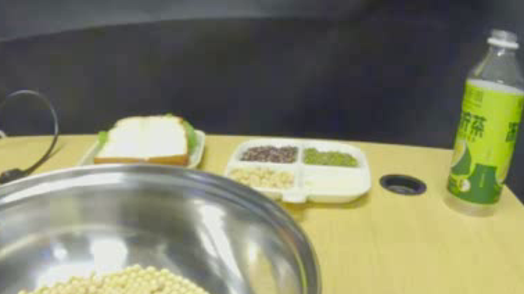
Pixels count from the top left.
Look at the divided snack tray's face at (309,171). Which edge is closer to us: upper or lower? lower
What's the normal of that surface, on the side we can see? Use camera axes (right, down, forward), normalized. (0.00, -0.93, -0.36)
